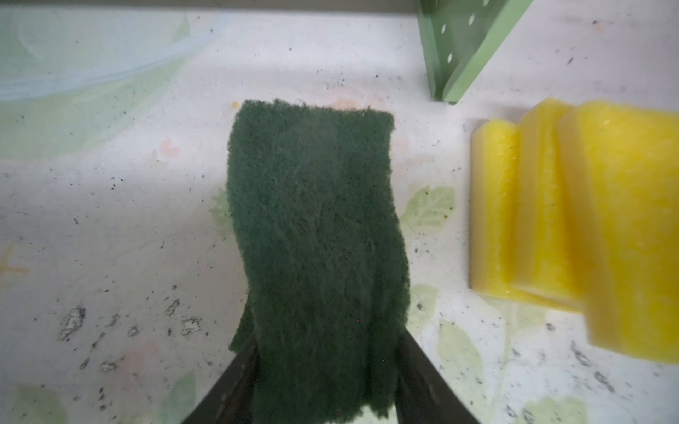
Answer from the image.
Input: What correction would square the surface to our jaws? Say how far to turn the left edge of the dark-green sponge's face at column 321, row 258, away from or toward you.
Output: turn it 6° away from me
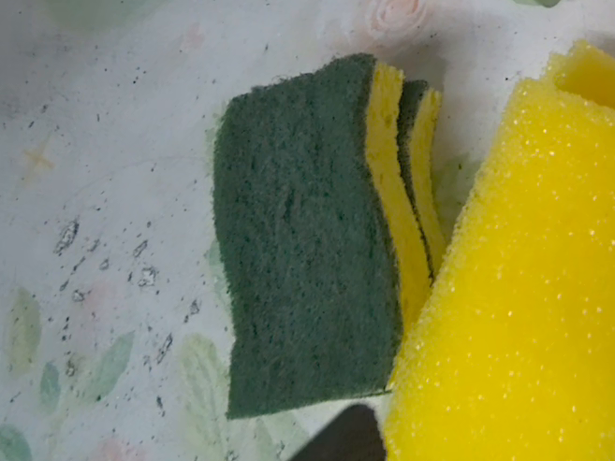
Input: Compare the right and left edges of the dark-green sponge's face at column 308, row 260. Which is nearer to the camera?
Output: the right edge
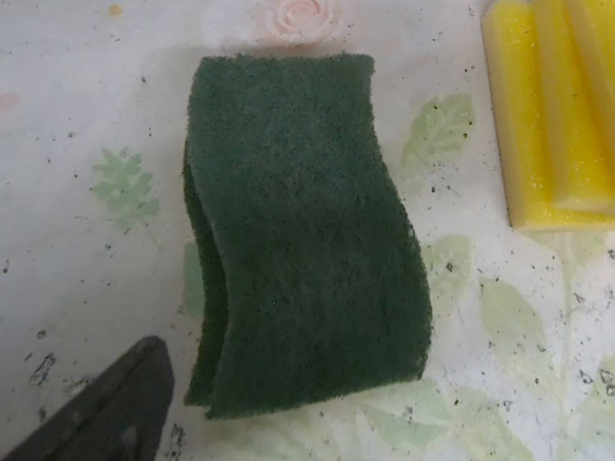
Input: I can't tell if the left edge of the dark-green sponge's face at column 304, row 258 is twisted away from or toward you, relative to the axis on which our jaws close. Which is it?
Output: toward me
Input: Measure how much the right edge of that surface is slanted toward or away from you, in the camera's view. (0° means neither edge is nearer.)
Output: 5° away from me
